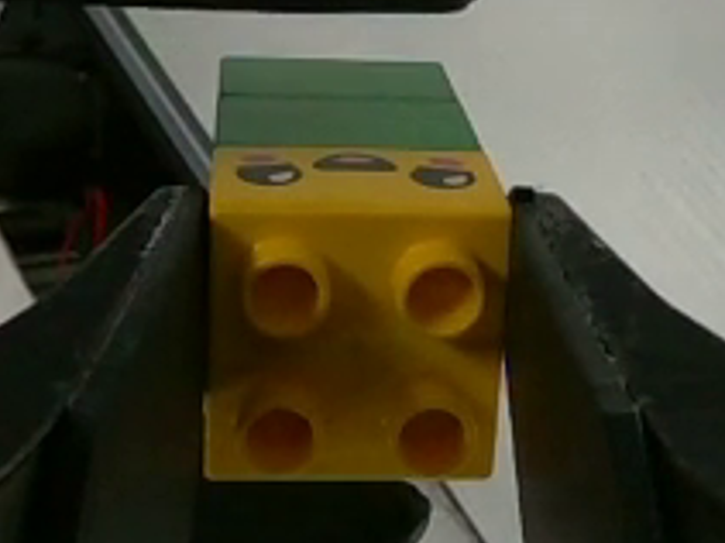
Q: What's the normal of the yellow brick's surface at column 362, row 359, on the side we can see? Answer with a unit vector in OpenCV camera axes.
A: x=0.05, y=0.29, z=-0.96
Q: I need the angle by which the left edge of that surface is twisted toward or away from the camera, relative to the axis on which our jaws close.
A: toward by 4°
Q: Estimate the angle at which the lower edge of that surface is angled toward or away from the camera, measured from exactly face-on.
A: away by 20°
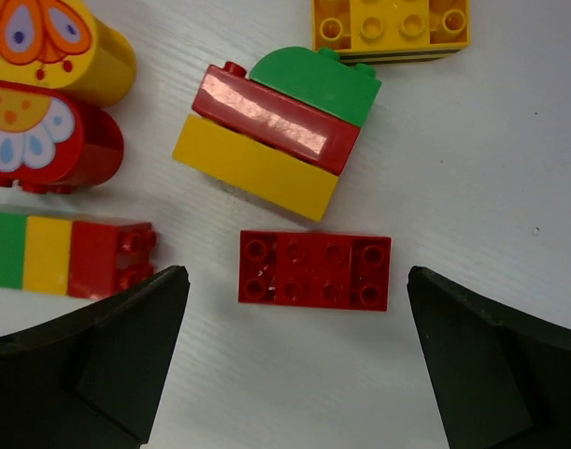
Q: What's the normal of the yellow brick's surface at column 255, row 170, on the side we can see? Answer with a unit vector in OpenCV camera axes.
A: x=-0.10, y=0.06, z=-0.99
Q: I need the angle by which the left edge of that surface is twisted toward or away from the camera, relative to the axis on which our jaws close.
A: away by 3°
